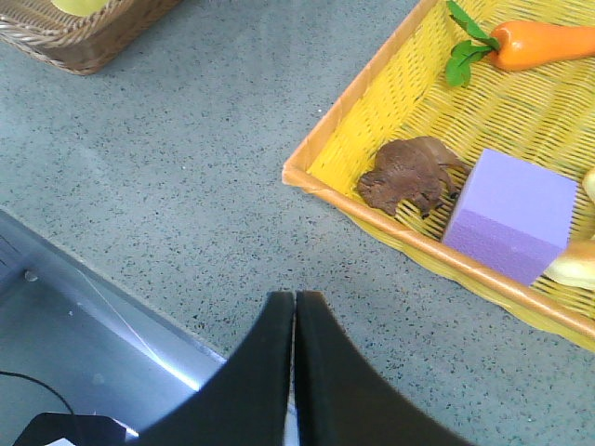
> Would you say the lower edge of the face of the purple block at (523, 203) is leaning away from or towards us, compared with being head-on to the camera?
Towards
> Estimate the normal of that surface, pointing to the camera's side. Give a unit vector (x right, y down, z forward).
x=0.04, y=-0.57, z=-0.82
